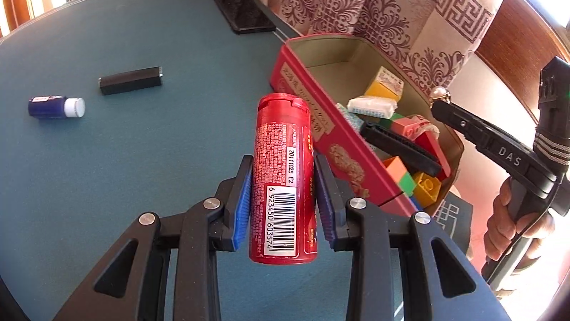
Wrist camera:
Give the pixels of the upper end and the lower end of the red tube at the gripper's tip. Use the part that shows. (283,93) and (283,264)
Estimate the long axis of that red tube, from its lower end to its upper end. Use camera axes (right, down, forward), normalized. x=0.00, y=-0.94, z=0.34
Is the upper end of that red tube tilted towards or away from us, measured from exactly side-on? away from us
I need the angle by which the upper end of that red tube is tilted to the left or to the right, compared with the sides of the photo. 0°
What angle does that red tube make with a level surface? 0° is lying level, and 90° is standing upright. 7°
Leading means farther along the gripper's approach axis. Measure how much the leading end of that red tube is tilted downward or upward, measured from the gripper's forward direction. 41° upward
